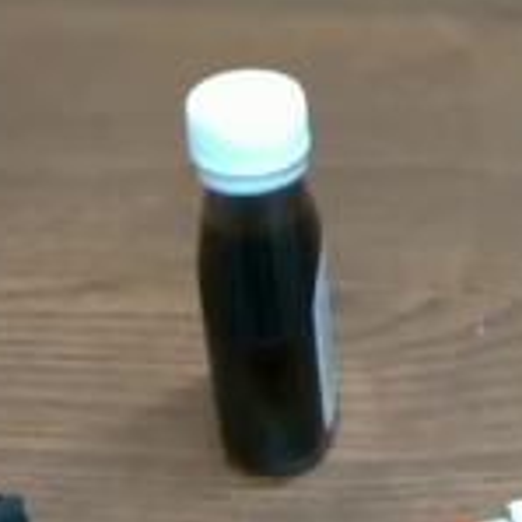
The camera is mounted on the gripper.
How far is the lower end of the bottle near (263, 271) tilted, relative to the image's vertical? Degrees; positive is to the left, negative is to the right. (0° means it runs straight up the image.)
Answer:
-6
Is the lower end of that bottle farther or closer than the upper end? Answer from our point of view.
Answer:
farther
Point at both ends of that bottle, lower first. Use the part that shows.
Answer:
(283, 476) and (243, 70)
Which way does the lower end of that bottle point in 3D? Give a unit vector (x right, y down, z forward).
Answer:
(0.09, 0.88, 0.47)
